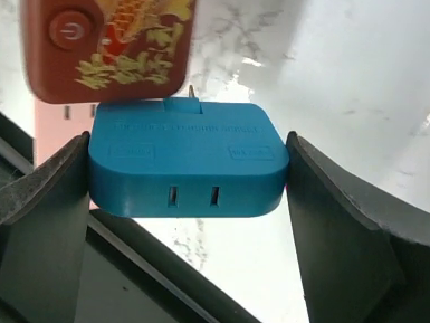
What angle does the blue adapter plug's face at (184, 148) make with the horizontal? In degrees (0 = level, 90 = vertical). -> 80 degrees
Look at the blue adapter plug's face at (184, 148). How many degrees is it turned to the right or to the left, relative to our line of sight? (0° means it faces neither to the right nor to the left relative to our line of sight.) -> Right by 8 degrees
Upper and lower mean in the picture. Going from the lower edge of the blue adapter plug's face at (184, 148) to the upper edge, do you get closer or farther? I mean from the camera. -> Farther
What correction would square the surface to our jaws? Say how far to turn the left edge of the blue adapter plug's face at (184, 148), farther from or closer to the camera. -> Turn it farther from the camera by 5 degrees
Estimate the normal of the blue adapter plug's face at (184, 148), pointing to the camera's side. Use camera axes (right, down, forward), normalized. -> x=0.11, y=-0.83, z=-0.55
